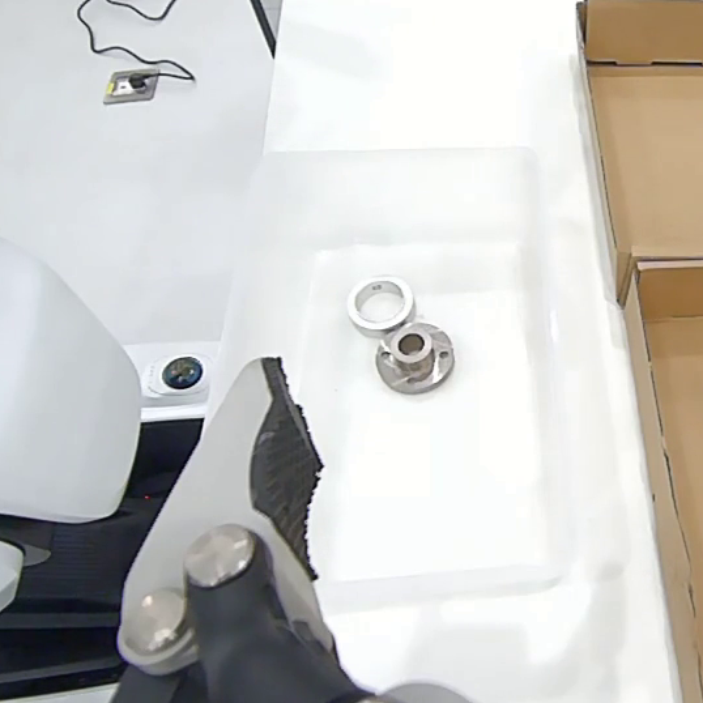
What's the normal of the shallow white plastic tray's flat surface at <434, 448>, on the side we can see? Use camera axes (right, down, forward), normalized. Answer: x=-0.22, y=-0.47, z=-0.85
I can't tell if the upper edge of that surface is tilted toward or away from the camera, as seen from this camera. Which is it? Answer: Away.
